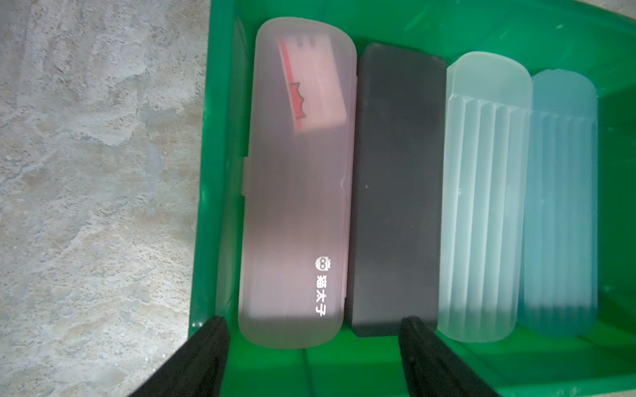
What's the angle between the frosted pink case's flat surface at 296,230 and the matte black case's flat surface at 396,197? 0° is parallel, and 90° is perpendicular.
1°.
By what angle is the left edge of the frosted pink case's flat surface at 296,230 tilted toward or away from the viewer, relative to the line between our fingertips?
Toward by 8°.
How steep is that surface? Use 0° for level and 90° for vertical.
1°.
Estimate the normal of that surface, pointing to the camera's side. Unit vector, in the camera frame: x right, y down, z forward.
[0.16, -0.04, -0.99]
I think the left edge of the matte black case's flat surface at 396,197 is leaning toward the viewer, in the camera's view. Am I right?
Yep.
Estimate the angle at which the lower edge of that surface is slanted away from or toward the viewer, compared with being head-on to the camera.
Toward by 2°.
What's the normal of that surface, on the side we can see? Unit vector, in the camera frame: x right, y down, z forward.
[0.17, -0.03, -0.99]
